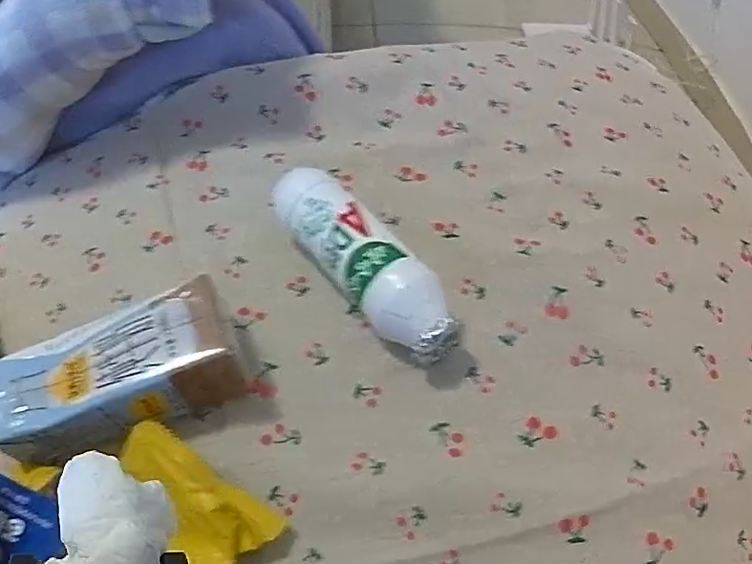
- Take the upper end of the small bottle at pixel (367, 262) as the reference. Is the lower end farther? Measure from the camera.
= nope
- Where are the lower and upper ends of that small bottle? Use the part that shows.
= (445, 354) and (283, 175)
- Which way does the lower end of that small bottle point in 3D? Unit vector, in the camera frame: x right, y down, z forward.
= (0.60, 0.67, -0.44)
